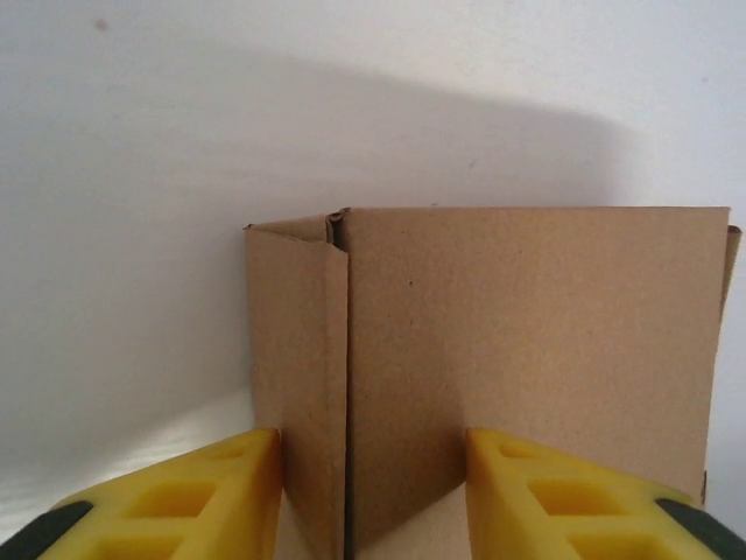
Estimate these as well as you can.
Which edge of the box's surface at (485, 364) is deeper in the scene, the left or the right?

The right edge

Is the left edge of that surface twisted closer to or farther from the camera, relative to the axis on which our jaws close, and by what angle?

31 degrees closer to the camera

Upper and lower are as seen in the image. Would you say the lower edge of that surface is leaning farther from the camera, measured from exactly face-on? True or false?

True

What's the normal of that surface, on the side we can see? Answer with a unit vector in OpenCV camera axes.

x=0.51, y=0.13, z=-0.85

